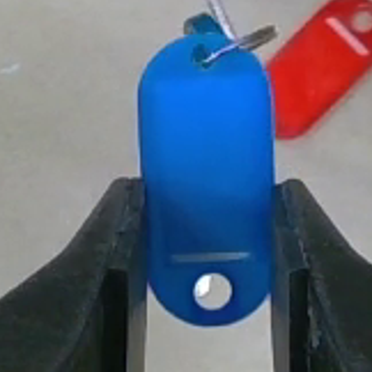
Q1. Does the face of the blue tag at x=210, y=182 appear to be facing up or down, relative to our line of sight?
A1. down

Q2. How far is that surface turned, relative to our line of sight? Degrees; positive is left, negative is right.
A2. -2

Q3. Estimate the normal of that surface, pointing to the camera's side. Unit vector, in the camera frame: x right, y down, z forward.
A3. (0.01, 0.23, -0.97)

